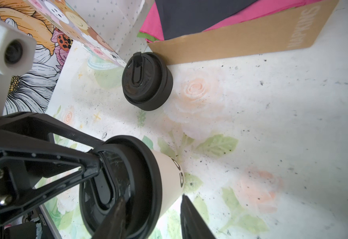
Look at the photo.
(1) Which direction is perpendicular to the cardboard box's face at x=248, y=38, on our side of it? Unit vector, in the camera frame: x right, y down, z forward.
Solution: [-0.20, 0.96, -0.20]
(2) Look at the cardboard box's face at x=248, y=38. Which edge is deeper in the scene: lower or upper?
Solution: lower
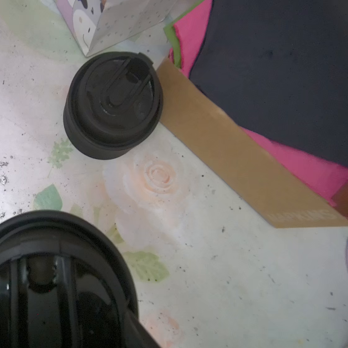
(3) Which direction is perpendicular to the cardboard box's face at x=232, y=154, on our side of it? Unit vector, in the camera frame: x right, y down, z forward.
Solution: [-0.49, 0.69, -0.53]
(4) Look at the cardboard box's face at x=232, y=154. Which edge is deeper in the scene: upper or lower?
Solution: lower
